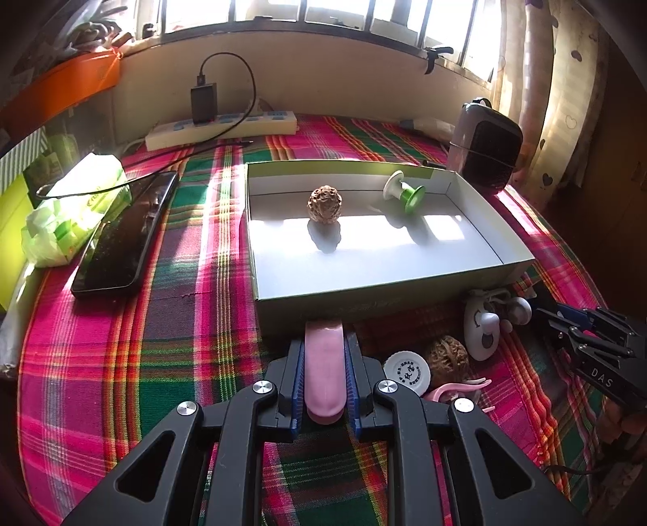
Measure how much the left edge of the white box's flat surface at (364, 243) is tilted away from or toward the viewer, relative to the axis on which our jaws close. toward by 7 degrees
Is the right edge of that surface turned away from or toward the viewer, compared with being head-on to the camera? away
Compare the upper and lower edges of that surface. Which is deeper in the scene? upper
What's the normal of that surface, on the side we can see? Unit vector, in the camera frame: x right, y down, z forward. [0.13, -0.66, -0.74]
